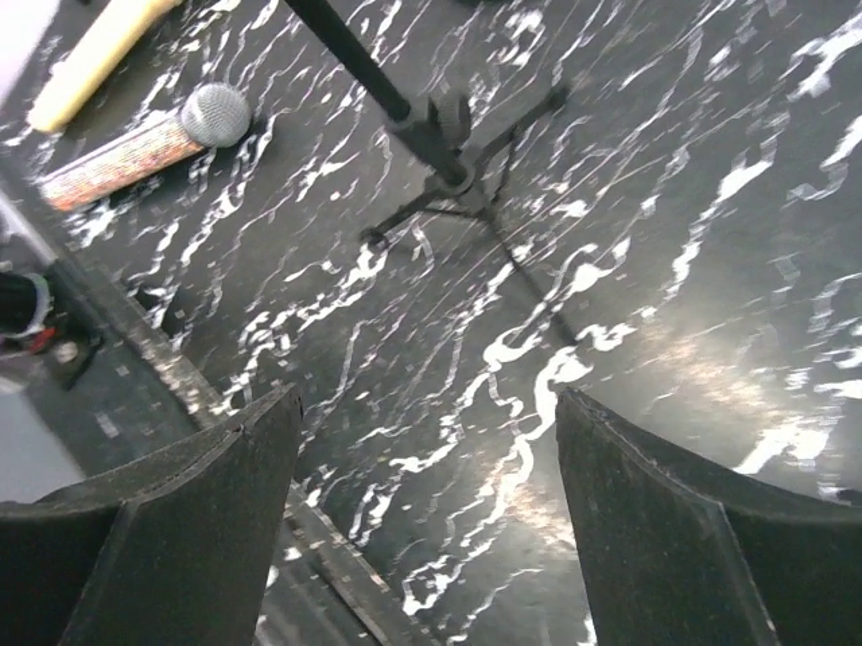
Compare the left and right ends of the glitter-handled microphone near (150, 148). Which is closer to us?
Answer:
The right end.
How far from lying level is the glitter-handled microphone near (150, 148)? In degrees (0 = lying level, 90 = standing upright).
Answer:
2°.
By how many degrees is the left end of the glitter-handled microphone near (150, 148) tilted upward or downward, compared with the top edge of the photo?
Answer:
Downward by 26°.
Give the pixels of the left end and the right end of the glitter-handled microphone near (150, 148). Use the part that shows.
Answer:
(45, 200) and (246, 101)
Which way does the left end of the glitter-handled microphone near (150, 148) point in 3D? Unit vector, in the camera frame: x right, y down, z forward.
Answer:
x=-0.91, y=0.23, z=0.36
